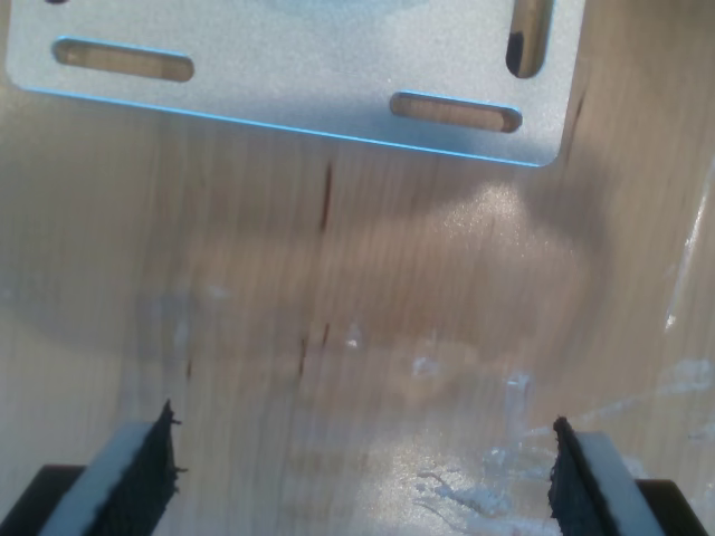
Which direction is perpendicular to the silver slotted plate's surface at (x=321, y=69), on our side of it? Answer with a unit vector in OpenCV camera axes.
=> x=0.03, y=0.18, z=-0.98
